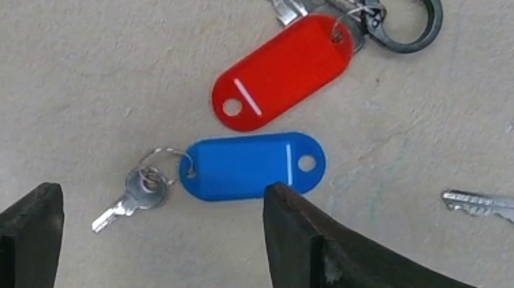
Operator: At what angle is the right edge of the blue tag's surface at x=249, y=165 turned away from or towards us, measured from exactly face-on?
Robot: away from us by 7°
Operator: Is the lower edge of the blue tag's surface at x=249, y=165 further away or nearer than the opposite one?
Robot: further away
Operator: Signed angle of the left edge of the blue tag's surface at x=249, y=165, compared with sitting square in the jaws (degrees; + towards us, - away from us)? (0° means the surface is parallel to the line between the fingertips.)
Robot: -1
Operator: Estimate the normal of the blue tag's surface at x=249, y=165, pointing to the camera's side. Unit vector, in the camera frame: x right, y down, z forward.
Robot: (0.14, 0.21, -0.97)
